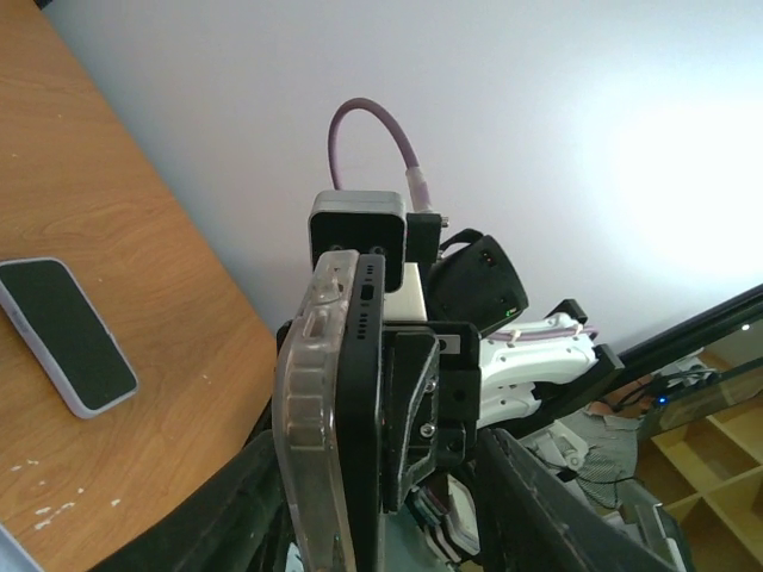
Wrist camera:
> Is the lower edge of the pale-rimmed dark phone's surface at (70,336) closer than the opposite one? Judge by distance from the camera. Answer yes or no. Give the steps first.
Normal (right, down, forward): [0.85, -0.50, -0.18]
Result: yes
